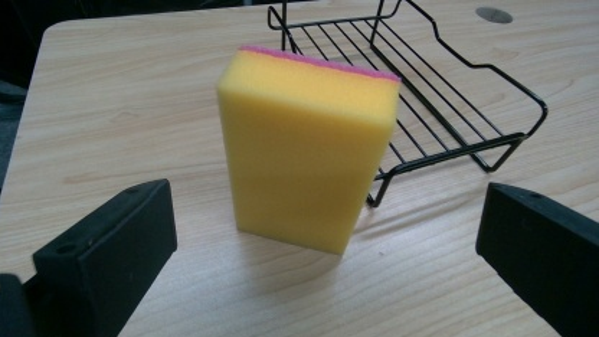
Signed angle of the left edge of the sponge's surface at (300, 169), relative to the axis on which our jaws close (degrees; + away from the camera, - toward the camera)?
13

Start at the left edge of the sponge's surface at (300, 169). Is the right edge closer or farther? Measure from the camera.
closer

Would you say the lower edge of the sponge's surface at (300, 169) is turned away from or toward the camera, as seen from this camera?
away

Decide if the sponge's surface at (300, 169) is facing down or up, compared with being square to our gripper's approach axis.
down

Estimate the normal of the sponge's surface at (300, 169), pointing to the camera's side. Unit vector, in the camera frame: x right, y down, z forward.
(-0.22, 0.73, -0.65)

